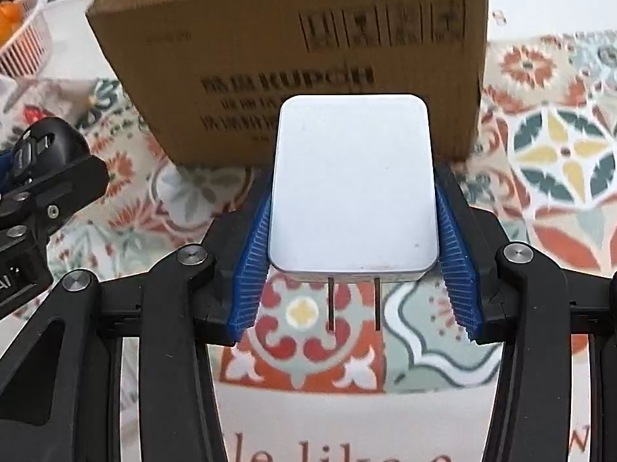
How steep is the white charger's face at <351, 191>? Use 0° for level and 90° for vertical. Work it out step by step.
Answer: Normal (right, down, forward): [-0.13, -0.20, -0.97]
Up: [-0.22, -0.46, -0.86]
Result: 17 degrees
